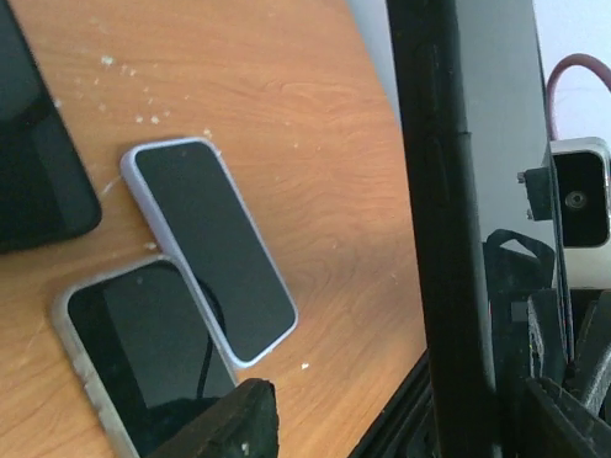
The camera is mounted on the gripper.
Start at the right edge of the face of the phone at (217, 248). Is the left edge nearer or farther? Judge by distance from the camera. Nearer
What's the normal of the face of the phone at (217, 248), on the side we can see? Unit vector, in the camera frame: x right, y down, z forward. [0.76, -0.35, -0.55]
